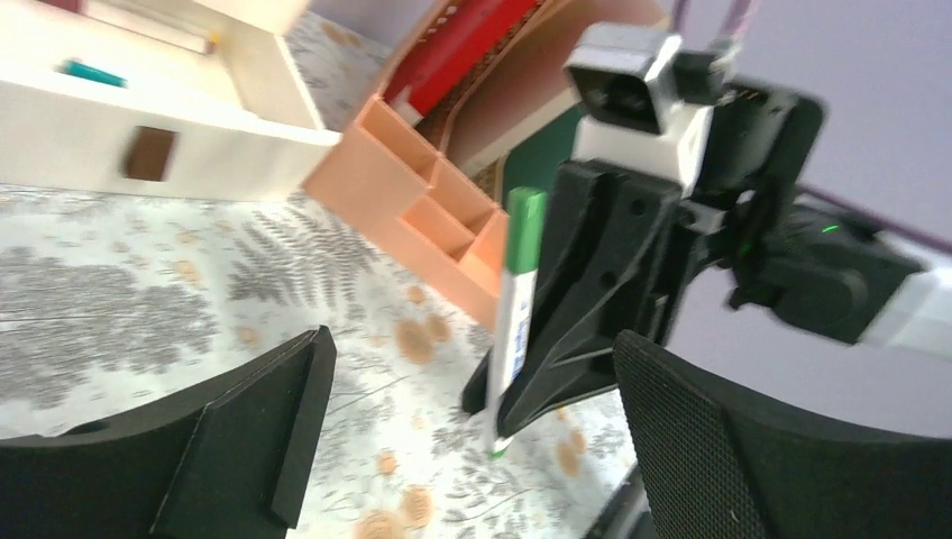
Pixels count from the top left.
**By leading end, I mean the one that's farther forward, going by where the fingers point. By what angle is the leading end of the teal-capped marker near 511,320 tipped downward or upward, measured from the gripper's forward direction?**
Up by 62°

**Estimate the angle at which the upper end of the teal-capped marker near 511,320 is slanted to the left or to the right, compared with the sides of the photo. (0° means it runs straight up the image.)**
Right by 10°

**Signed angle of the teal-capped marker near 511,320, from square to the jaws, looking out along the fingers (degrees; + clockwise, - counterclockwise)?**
9

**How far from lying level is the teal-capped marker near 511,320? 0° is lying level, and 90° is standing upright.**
48°

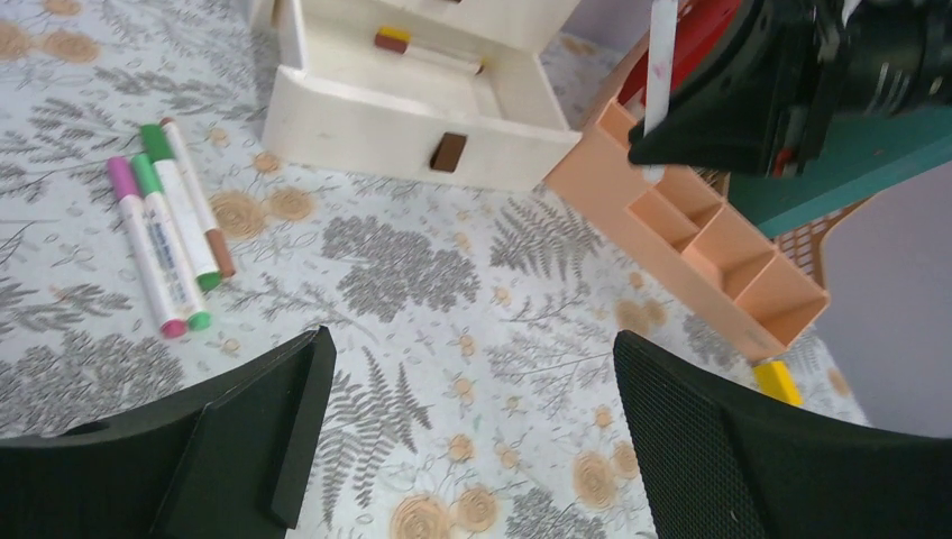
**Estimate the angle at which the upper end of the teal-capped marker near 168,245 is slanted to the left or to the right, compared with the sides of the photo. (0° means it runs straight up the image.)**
Left by 19°

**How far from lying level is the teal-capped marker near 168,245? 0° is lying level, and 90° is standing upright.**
0°

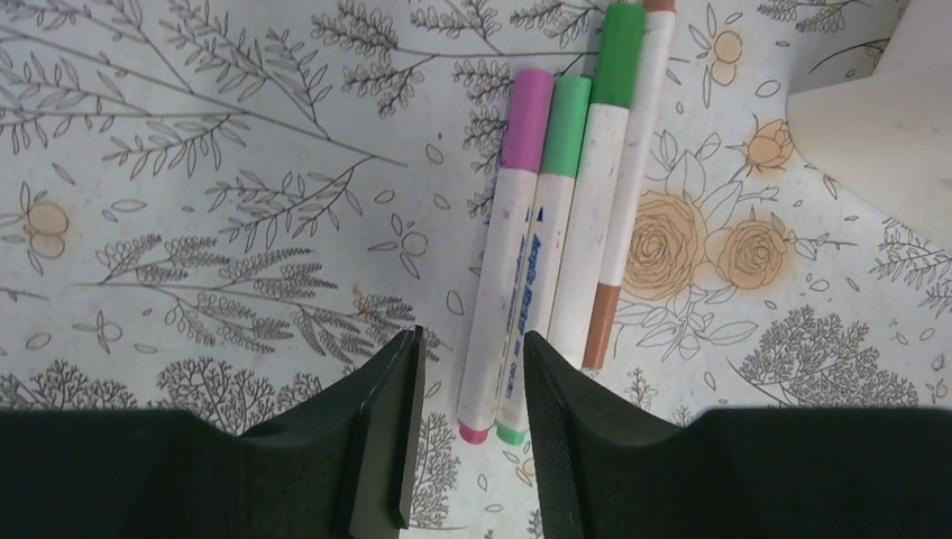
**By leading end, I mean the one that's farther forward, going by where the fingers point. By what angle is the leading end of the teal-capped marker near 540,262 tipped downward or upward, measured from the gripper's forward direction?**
Up by 51°

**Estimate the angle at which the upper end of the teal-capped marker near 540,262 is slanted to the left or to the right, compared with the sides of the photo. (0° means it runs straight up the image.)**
Right by 12°

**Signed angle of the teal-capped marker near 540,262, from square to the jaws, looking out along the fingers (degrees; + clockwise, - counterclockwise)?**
14

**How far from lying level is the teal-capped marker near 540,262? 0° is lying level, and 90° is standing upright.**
2°

